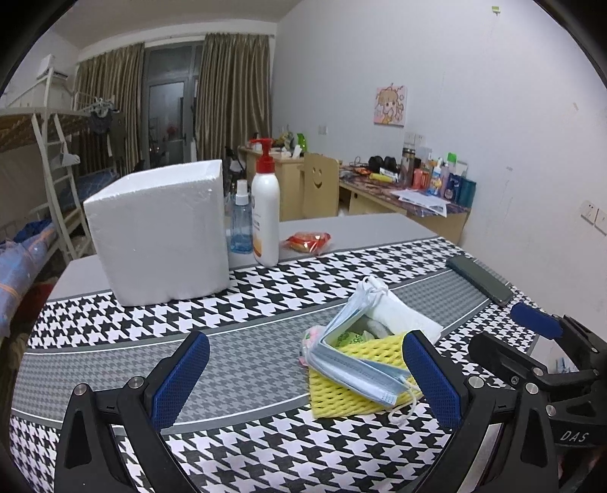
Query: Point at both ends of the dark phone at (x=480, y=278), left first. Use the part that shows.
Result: (x=449, y=255) and (x=510, y=302)
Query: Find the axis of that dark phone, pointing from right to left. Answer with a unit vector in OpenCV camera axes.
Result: [-0.38, -0.46, 0.81]
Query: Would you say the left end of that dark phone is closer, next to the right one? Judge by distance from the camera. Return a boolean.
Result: False
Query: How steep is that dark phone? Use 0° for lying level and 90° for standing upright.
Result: 0 deg
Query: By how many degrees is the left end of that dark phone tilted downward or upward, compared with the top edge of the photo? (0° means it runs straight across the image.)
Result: Up by 38 deg
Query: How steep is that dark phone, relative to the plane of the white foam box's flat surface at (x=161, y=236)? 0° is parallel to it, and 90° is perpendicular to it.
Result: 86 deg
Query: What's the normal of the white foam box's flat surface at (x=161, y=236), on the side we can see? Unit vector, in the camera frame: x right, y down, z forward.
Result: [0.32, 0.49, -0.81]
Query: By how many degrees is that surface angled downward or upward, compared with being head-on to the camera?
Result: Down by 27 deg
